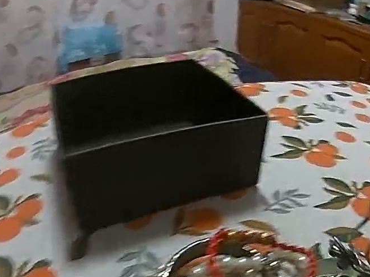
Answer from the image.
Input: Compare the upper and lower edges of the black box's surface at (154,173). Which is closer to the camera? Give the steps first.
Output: Normal (right, down, forward): x=0.36, y=0.48, z=-0.80
Result: upper
